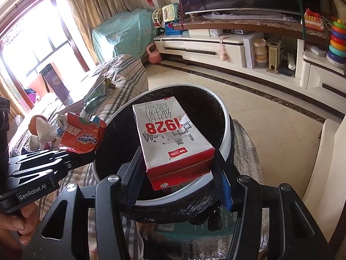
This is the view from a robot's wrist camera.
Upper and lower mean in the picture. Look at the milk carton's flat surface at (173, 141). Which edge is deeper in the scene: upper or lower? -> upper
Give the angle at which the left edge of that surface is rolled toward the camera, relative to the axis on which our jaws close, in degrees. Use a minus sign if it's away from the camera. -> -7
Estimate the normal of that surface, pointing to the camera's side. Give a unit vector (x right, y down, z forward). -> [-0.13, -0.75, -0.65]
